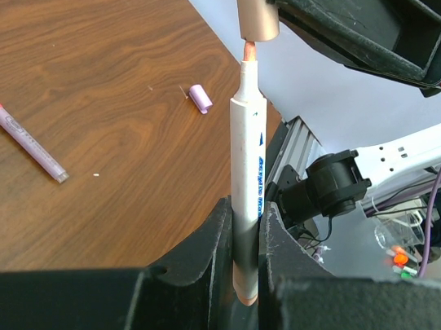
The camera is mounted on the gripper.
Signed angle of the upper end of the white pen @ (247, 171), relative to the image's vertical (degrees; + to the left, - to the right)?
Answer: -1
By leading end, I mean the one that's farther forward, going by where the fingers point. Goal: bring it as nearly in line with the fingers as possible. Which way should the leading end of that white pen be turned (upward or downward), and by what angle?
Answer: turn it downward by 63 degrees
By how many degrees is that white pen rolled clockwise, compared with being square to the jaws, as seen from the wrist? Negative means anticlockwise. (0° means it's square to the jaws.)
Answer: 2
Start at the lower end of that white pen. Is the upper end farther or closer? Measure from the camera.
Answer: closer
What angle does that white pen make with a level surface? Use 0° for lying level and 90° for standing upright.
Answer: 39 degrees
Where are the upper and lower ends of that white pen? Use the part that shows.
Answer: (249, 42) and (244, 305)
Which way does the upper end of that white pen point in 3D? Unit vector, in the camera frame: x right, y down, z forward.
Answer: [-0.01, -0.92, -0.40]
